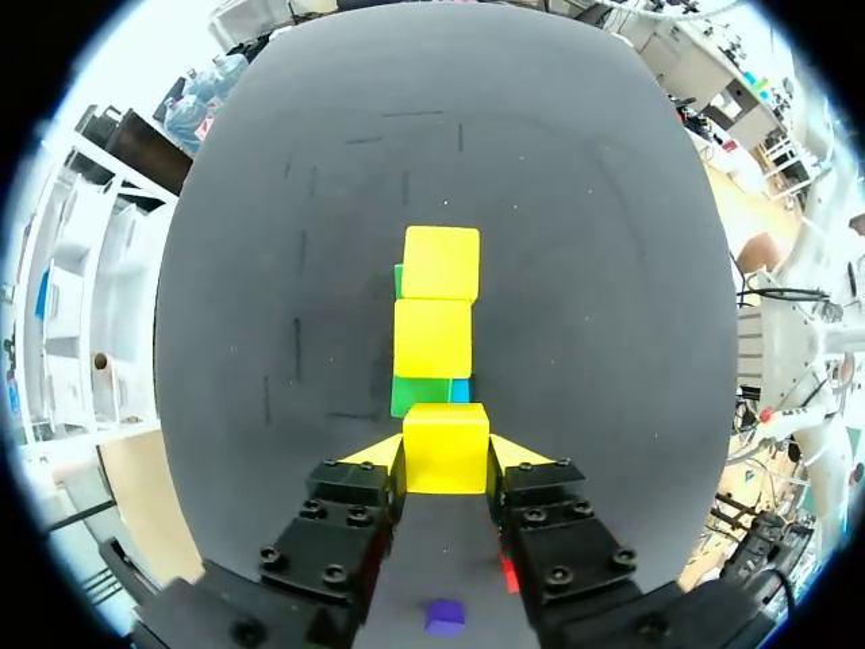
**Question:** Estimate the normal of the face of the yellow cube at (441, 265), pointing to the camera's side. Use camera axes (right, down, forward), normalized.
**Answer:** [-0.01, -0.11, -0.99]

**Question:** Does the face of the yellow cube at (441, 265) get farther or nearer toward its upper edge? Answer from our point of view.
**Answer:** farther

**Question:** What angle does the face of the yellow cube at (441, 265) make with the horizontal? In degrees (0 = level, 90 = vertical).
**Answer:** 2°

